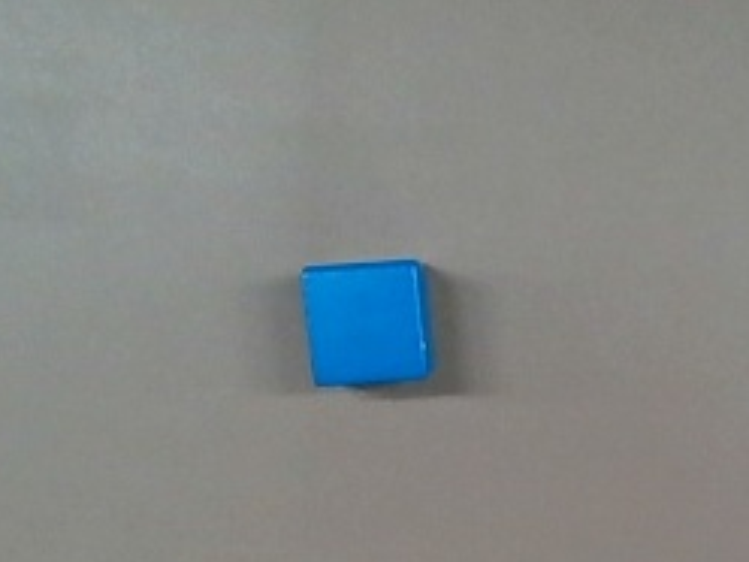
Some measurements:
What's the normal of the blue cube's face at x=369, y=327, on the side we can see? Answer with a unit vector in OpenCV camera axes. (-0.18, 0.10, -0.98)
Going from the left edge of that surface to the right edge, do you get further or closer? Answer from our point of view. closer
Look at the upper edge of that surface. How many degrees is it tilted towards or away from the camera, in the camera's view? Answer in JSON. {"direction": "towards", "degrees": 8}
